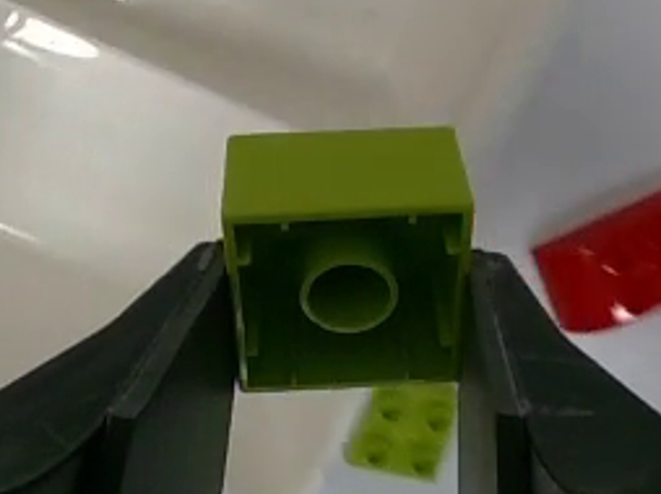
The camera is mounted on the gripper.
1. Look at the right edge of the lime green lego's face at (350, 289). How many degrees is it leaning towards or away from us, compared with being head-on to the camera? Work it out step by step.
Normal (right, down, forward): x=0.04, y=0.58, z=-0.81
Result: Away by 4 deg.
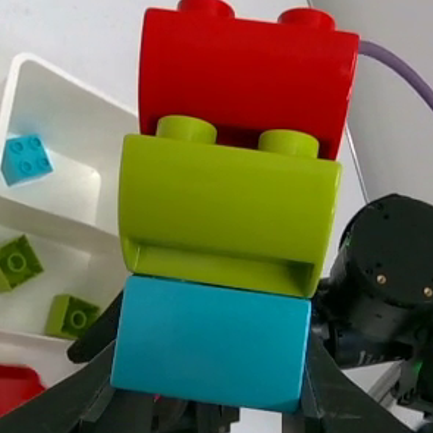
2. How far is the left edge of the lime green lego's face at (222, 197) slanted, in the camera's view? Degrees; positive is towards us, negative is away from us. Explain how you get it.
Normal (right, down, forward): x=-0.13, y=0.27, z=-0.95
Result: -7
